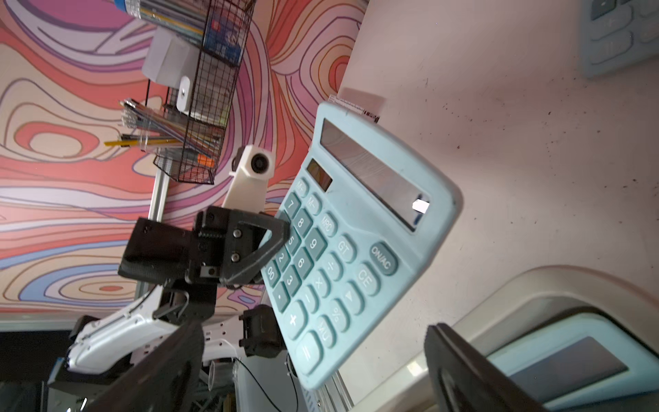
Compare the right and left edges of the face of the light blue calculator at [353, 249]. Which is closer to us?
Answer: the right edge
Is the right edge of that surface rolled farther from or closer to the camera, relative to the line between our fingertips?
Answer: closer to the camera
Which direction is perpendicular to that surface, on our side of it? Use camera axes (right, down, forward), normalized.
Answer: [-0.72, -0.22, -0.66]
